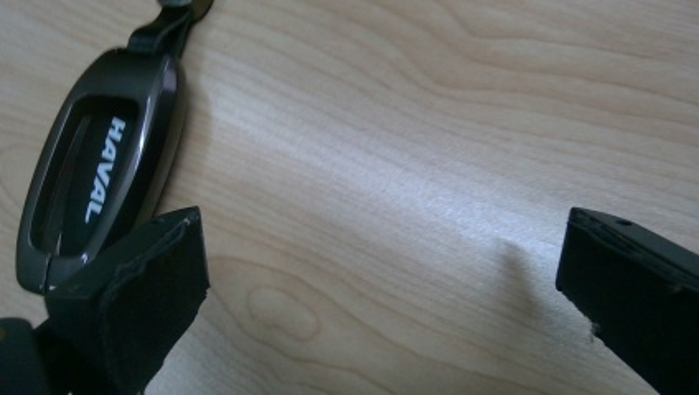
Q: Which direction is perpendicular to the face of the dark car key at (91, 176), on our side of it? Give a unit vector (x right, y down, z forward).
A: (-0.17, -0.24, -0.96)
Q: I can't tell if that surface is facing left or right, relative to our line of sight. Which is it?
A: left
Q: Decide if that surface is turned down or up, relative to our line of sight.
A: up
